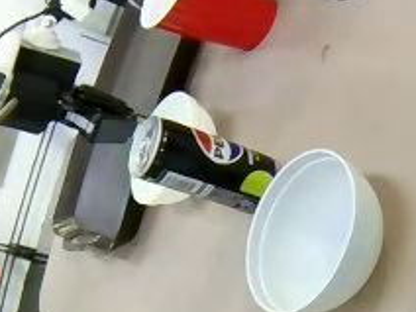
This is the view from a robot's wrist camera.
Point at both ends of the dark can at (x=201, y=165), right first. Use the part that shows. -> (x=268, y=189) and (x=132, y=141)
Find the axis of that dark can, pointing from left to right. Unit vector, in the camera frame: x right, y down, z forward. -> (0.85, 0.32, 0.41)
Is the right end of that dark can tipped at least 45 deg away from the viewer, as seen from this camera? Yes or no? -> no
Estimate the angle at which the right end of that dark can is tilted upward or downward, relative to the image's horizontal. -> down by 19 deg
